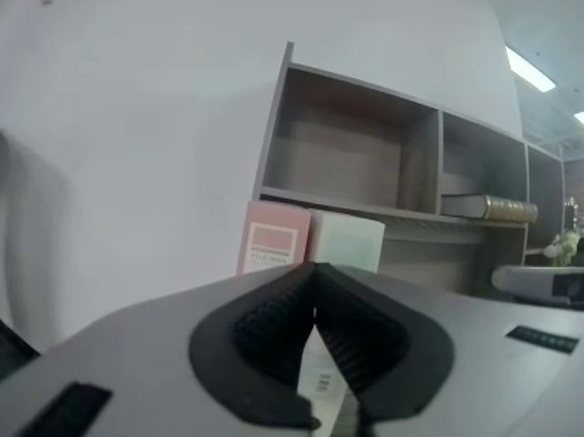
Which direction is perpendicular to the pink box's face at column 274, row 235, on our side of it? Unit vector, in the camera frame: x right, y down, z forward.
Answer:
[0.01, 0.05, -1.00]
